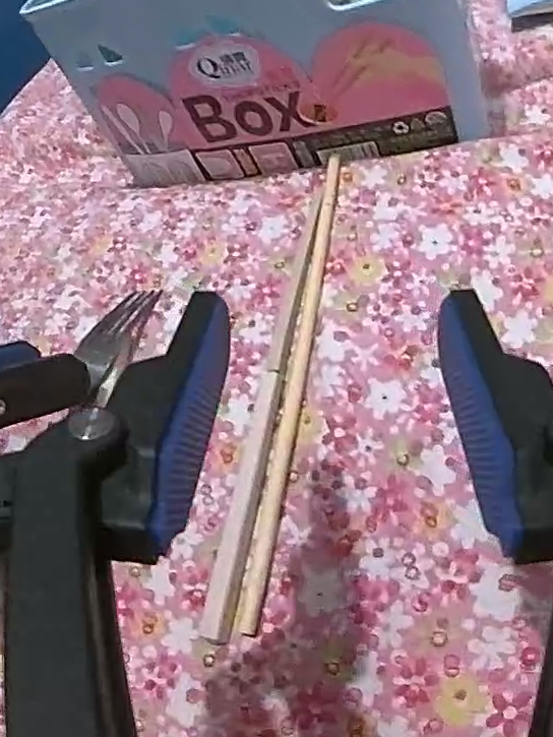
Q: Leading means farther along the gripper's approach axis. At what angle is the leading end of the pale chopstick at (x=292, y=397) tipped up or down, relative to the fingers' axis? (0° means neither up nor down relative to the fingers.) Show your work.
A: Ends: upper (x=338, y=155); lower (x=247, y=634)
Axis, lower to upper (right, down, forward): (0.18, -0.86, 0.48)
Fingers: (0.08, -0.57, 0.82)
Result: 25° up
